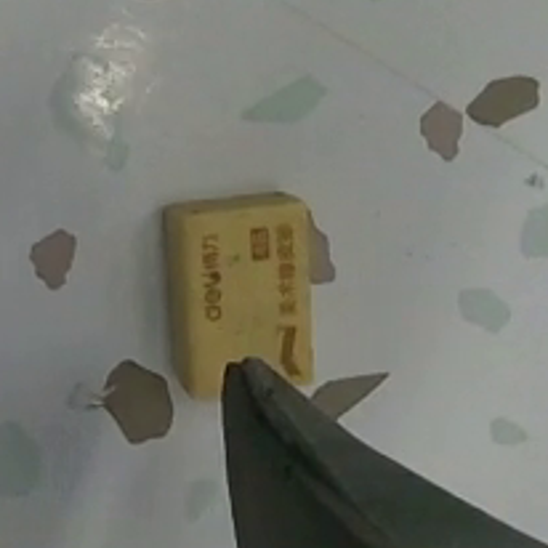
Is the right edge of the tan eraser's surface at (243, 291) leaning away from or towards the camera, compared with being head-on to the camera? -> away from the camera
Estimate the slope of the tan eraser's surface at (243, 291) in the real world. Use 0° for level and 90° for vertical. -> 0 degrees
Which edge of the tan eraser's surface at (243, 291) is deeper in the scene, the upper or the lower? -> the lower edge
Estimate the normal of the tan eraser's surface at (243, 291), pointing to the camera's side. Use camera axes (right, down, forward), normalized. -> x=0.33, y=0.23, z=-0.92
